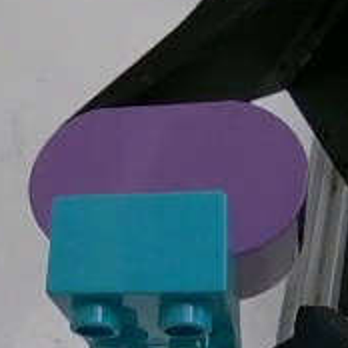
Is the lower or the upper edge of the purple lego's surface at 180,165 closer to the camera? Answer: lower
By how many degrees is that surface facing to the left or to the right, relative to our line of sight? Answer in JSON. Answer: {"direction": "left", "degrees": 6}
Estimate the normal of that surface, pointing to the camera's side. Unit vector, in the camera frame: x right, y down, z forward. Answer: [-0.11, -0.46, -0.88]
